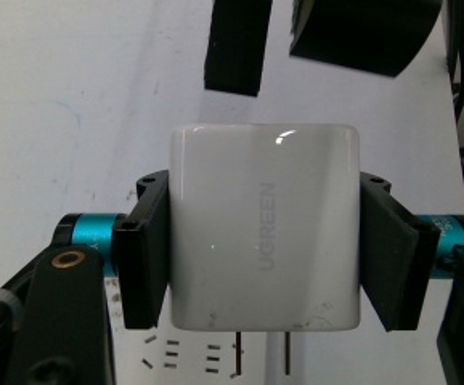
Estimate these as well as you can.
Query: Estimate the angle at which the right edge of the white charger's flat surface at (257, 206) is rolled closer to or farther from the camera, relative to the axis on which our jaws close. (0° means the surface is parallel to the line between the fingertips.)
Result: closer by 3 degrees
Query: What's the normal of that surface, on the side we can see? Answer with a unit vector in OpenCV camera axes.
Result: (-0.03, -0.06, -1.00)
